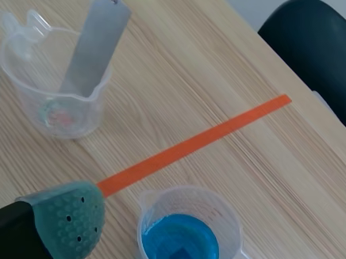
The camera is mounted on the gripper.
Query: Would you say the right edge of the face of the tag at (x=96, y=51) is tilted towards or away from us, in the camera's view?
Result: towards
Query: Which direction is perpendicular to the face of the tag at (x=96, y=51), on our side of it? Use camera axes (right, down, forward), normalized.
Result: x=-0.59, y=0.17, z=-0.79
